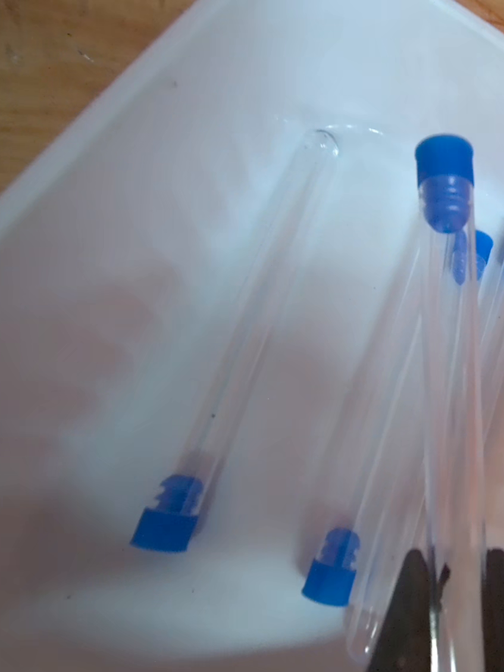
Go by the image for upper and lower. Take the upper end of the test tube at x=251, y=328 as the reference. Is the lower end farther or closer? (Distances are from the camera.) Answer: Closer
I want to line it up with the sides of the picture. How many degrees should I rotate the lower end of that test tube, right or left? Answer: Turn it 20° right
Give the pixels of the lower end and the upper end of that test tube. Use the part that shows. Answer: x=167, y=552 and x=325, y=130
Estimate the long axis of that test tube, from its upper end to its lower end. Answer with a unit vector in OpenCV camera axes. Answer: x=-0.32, y=0.92, z=-0.23
